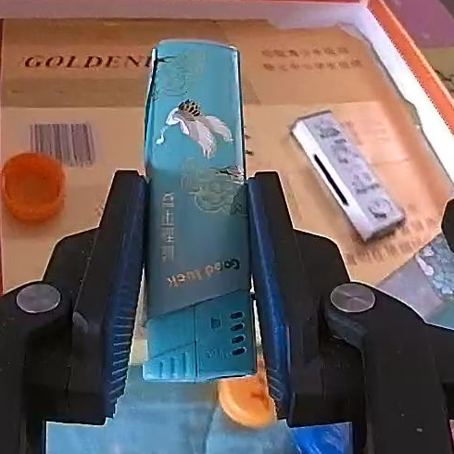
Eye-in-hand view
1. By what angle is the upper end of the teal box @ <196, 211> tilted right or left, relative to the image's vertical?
3 deg left
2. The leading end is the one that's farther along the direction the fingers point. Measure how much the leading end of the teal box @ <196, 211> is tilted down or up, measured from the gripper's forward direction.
39 deg up
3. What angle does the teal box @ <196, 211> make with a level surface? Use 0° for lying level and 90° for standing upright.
15 deg
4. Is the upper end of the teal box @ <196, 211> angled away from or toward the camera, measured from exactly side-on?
away
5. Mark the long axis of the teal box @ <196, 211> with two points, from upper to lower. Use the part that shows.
<187, 40> and <205, 380>
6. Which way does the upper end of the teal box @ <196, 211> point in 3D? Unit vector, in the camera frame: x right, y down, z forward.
[-0.07, -0.95, 0.29]
